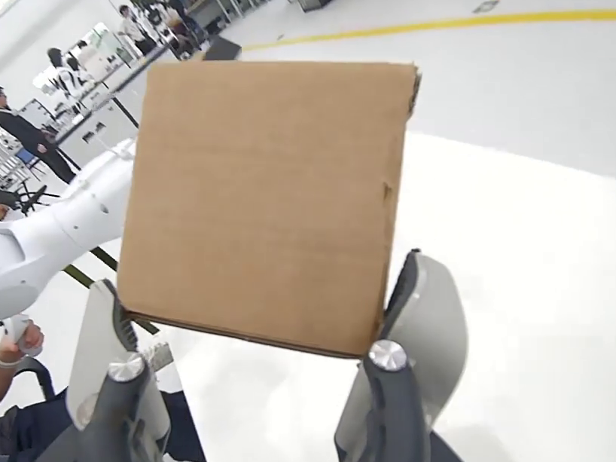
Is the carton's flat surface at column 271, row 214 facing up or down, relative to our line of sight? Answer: up
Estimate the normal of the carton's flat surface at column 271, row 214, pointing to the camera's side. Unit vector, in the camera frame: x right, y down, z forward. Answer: (-0.06, -0.12, -0.99)
